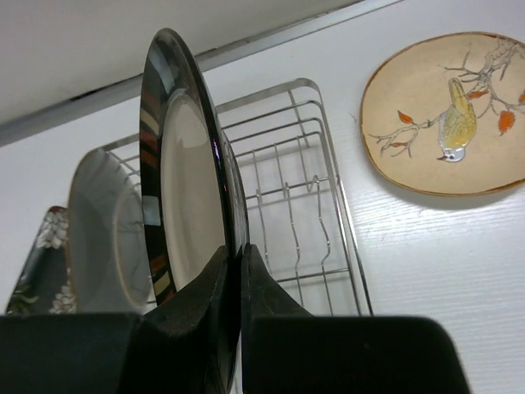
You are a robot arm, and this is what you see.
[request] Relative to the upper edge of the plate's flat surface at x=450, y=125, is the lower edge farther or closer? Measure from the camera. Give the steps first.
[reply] Normal (right, down, forward): x=-0.31, y=-0.27, z=-0.91
Result: closer
